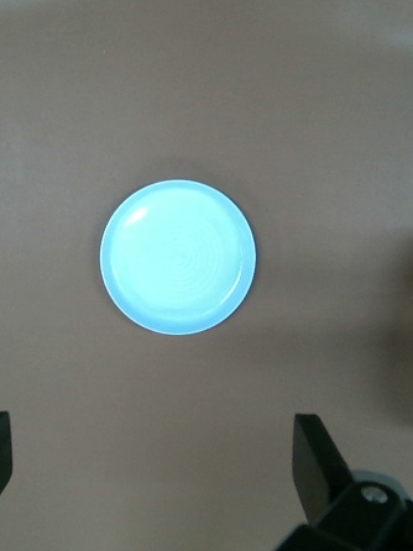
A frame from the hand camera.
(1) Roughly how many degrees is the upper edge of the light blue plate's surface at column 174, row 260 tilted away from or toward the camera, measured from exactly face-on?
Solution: 5° toward
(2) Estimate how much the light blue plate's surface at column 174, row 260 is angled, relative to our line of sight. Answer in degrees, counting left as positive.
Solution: 0
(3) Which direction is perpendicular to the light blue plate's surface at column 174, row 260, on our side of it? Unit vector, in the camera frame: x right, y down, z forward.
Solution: [0.06, 0.12, -0.99]
